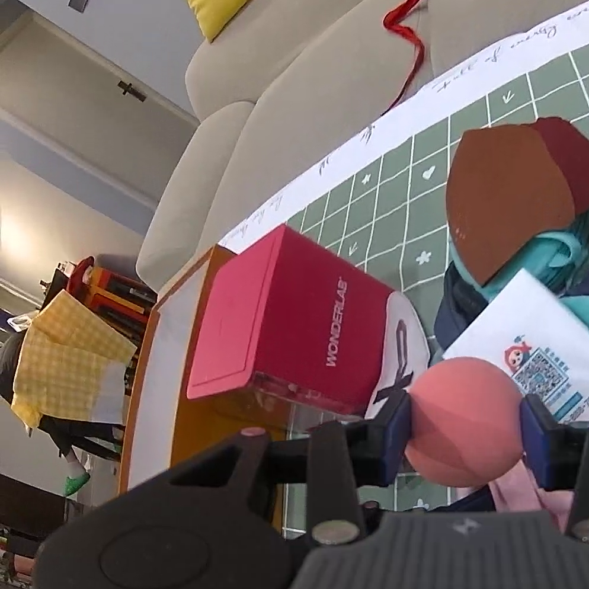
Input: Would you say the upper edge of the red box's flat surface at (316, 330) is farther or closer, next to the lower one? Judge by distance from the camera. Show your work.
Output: Normal (right, down, forward): (0.56, -0.27, -0.78)
Result: farther
